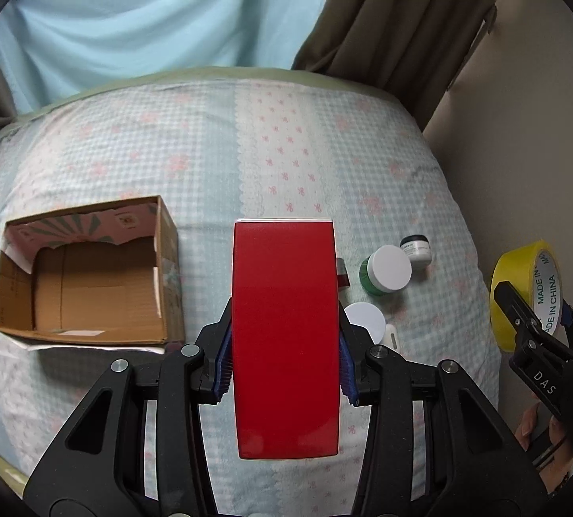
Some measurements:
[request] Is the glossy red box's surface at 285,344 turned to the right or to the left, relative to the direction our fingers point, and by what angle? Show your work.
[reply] Normal (right, down, forward): x=0.05, y=-0.21, z=-0.98
Fingers: x=-0.01, y=-0.32, z=0.95
Result: right by 2°
